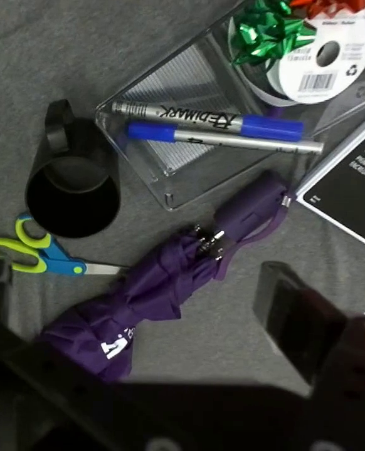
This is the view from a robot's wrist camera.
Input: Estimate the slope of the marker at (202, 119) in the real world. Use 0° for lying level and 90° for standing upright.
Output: 22 deg
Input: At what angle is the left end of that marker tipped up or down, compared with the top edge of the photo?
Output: 8 deg up
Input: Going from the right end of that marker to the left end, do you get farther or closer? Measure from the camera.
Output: farther
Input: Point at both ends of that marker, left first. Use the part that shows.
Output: (111, 106) and (302, 134)
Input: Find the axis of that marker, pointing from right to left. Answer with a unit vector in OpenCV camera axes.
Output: (-0.95, -0.25, 0.17)
